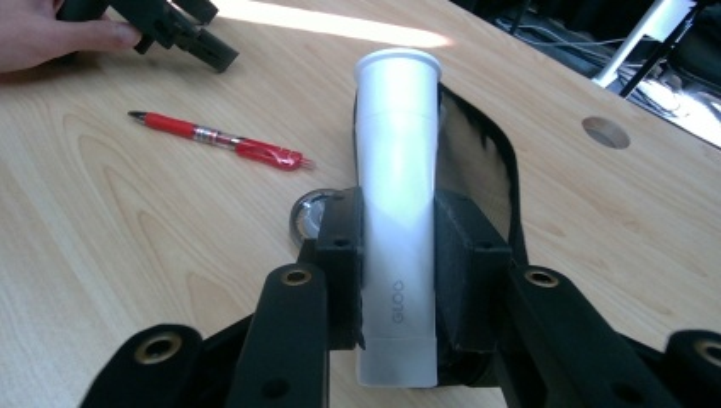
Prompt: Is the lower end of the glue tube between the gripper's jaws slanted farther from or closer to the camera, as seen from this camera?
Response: closer

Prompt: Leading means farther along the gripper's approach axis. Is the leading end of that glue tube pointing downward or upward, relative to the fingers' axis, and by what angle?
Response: 62° up

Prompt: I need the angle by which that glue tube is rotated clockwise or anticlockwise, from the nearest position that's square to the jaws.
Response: 1° clockwise

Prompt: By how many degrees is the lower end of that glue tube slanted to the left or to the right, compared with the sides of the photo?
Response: 0°

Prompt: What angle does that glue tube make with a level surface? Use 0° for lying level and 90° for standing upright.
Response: 27°

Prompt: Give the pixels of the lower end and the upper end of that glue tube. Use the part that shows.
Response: (397,386) and (397,49)

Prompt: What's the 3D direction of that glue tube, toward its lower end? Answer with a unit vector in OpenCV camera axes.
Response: [-0.02, 0.98, -0.17]

